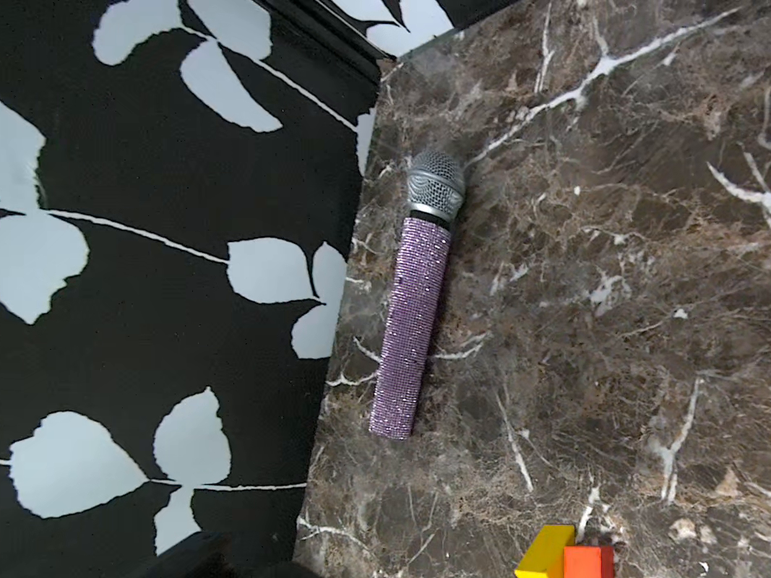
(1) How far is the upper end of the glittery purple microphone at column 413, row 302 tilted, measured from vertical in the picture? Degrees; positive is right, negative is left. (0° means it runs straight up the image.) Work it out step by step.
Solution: Ends: upper column 444, row 154; lower column 385, row 437
Result: 12
